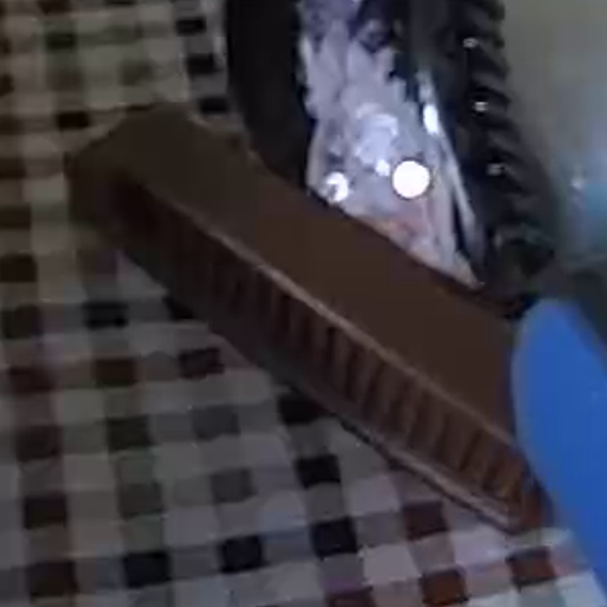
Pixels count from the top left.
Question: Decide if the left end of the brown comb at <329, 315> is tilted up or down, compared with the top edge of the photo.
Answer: up

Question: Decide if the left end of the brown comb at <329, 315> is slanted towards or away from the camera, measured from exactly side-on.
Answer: away

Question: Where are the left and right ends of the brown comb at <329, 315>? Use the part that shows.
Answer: <97, 130> and <562, 496>

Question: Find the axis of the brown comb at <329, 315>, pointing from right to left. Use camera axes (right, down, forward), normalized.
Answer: (-0.73, -0.58, 0.36)

